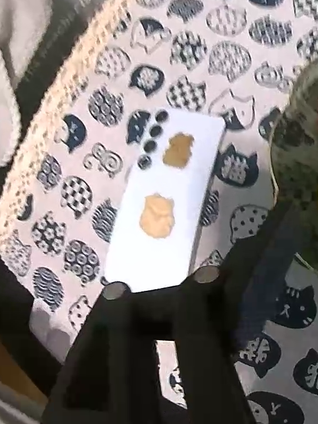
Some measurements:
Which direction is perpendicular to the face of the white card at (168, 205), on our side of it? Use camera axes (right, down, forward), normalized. [-0.39, -0.26, -0.88]
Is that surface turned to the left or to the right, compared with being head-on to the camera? Left.
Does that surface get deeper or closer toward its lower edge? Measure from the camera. Closer.
